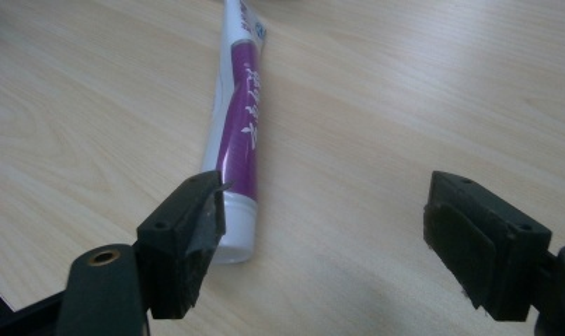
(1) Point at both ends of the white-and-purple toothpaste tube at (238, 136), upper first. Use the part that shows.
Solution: (239, 0) and (237, 261)
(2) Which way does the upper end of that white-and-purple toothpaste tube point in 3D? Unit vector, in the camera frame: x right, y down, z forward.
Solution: [-0.07, -0.86, 0.51]
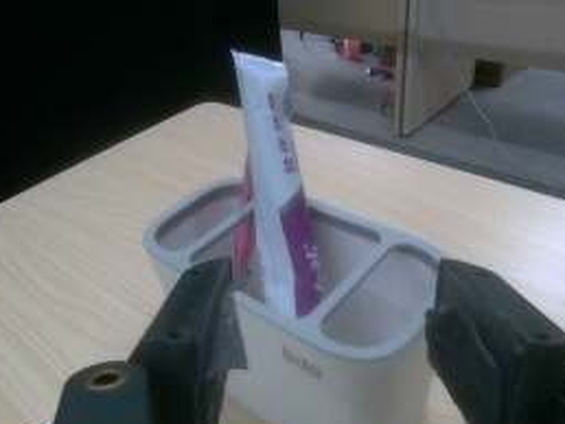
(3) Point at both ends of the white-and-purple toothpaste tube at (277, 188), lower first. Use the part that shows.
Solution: (295, 316) and (257, 50)
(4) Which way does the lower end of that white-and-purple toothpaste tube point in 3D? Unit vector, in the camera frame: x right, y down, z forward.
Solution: [0.14, 0.98, 0.15]
